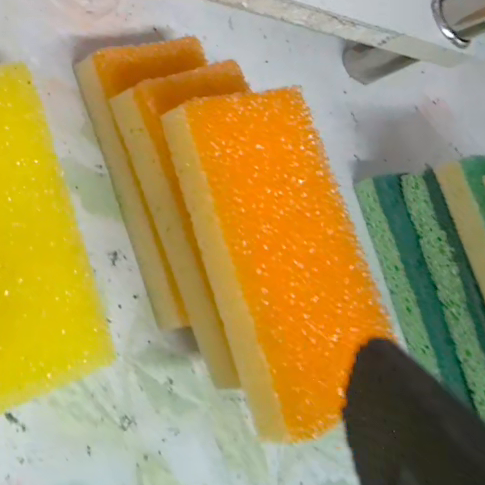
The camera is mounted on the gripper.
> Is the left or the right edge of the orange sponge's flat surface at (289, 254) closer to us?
left
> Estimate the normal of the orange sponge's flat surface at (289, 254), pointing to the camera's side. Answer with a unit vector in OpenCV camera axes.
[0.64, -0.20, -0.74]
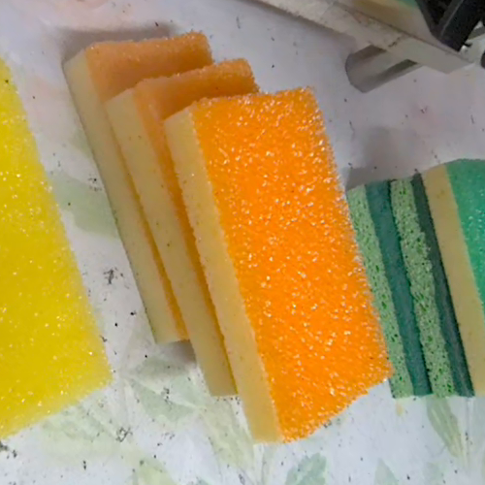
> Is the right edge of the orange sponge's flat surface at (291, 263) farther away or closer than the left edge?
farther away
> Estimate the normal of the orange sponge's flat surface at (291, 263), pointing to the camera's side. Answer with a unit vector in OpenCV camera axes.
[0.67, -0.20, -0.71]
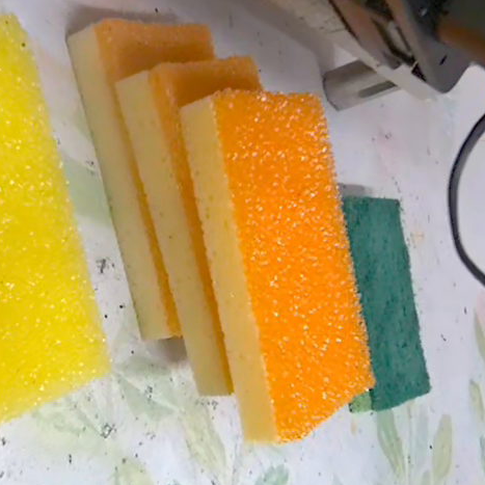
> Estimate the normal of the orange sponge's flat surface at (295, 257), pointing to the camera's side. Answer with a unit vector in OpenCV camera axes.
[0.77, -0.16, -0.61]
